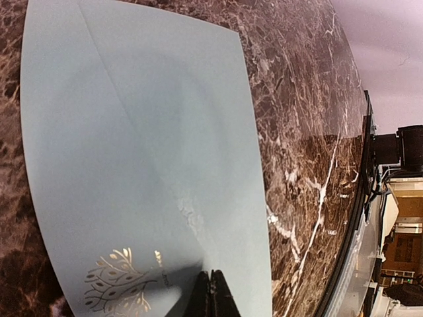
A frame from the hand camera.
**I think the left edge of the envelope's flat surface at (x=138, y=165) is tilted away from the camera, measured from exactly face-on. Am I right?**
No.

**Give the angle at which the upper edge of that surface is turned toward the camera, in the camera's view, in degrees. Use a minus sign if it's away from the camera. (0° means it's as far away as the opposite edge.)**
-2

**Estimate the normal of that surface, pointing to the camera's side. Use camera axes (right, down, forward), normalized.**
x=0.67, y=-0.06, z=-0.74

